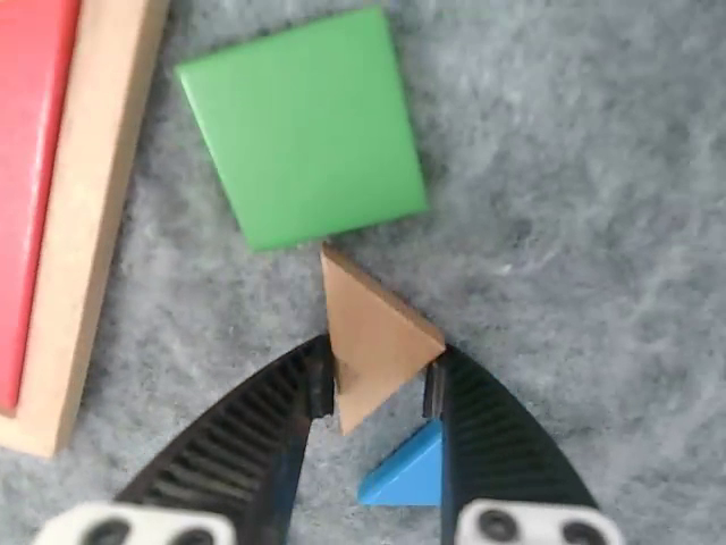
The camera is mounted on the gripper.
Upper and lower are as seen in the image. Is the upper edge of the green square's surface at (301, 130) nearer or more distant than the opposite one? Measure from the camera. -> nearer
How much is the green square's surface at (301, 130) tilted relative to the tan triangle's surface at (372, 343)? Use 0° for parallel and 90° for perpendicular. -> 5°
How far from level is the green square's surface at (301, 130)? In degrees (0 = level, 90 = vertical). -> 2°
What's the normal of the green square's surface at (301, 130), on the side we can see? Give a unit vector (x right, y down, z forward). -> x=-0.04, y=0.41, z=-0.91
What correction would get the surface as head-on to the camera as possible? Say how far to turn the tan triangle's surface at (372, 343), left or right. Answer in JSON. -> {"turn": "right", "degrees": 7}
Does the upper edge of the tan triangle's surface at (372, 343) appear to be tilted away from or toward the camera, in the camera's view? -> toward
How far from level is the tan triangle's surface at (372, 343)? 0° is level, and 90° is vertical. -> 3°
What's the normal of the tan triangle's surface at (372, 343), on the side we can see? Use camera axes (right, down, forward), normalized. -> x=-0.12, y=0.42, z=-0.90
